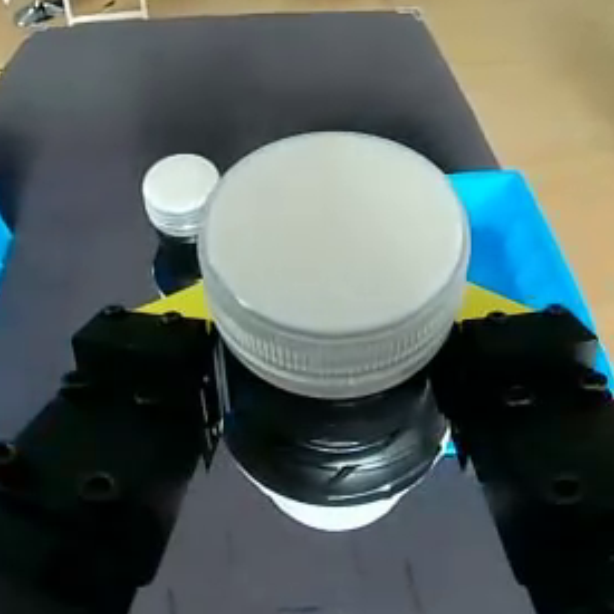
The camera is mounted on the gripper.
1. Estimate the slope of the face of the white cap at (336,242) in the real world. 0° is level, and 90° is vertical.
6 degrees
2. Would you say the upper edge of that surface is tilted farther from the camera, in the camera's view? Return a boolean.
True
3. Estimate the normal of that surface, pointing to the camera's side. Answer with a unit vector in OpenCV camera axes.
[-0.02, -0.36, -0.93]
